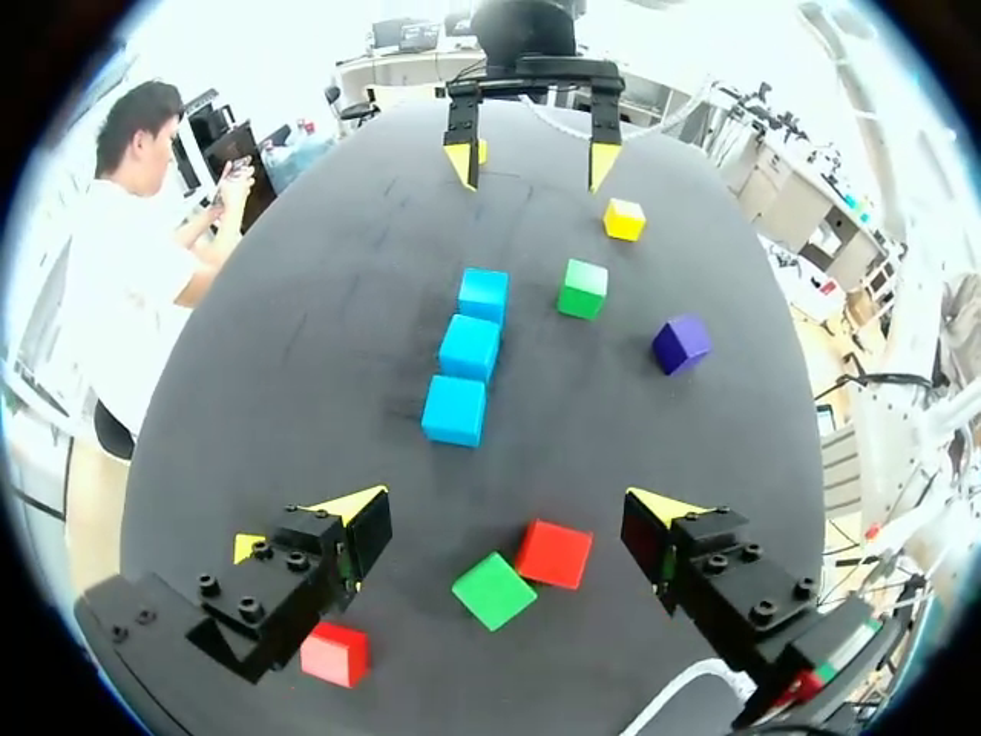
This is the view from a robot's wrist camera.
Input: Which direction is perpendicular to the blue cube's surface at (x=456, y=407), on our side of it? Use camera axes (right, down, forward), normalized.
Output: [0.02, -0.47, -0.88]
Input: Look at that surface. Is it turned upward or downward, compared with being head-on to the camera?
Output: Up.
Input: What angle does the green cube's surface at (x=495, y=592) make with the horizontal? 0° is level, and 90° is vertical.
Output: 3°.
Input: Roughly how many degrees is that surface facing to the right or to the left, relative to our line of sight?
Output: Right by 3°.
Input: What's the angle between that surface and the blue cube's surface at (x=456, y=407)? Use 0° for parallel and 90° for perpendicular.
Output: 3°.
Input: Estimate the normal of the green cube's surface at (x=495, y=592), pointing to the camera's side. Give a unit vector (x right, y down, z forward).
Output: [0.04, -0.51, -0.86]
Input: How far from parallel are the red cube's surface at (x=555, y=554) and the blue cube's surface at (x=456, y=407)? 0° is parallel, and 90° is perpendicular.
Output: 0°.
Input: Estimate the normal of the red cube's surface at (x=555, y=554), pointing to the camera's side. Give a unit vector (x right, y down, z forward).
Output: [0.01, -0.48, -0.88]
